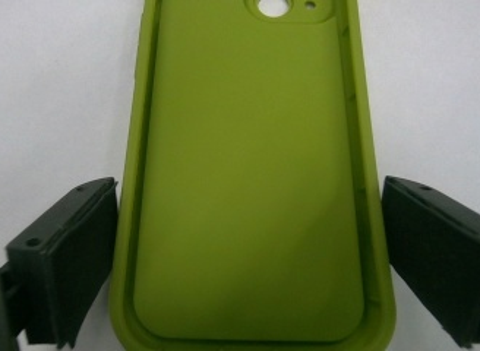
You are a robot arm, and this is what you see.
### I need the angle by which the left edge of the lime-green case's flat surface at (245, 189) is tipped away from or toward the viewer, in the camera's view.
5° toward

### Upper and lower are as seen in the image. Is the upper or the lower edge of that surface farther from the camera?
upper

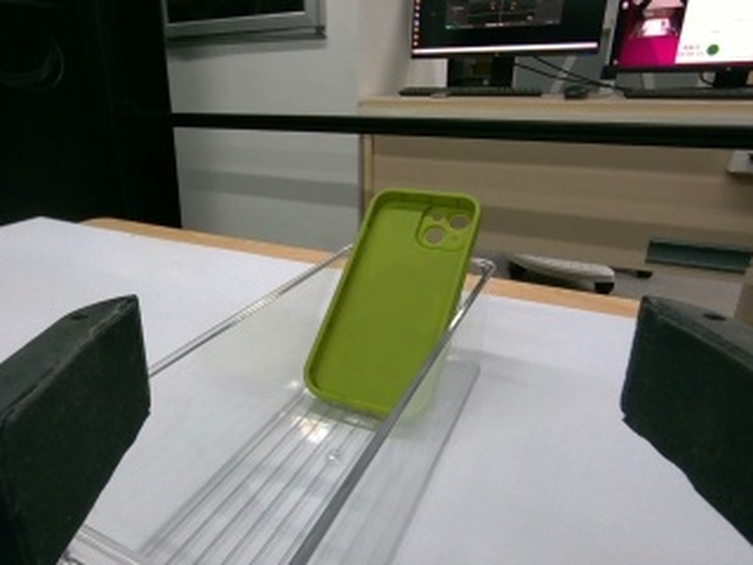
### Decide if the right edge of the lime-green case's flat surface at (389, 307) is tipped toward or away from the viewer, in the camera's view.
toward

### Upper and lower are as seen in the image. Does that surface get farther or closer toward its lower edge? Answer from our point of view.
closer

